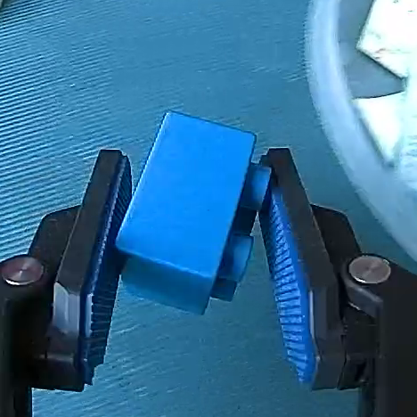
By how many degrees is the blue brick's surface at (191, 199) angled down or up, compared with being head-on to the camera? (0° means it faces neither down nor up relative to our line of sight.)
24° up
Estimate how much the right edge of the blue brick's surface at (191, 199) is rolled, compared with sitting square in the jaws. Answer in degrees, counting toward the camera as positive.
-2
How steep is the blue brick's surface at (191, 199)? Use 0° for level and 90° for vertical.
4°
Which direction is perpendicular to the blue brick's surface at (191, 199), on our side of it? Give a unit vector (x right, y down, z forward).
[0.08, -0.39, -0.92]
